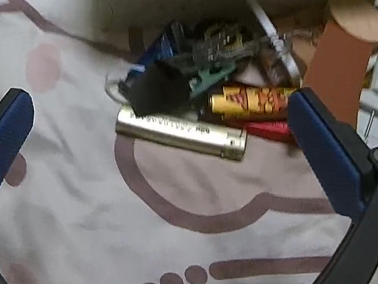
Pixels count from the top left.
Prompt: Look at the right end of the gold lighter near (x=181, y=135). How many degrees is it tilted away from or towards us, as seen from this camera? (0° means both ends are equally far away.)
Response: Away by 1°

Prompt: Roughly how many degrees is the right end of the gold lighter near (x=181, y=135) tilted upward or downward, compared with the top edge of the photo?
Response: Down by 10°

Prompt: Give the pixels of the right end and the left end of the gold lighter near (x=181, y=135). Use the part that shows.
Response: (x=246, y=144) and (x=116, y=121)

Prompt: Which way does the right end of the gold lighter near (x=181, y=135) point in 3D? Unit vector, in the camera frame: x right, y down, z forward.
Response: [0.98, 0.19, 0.04]

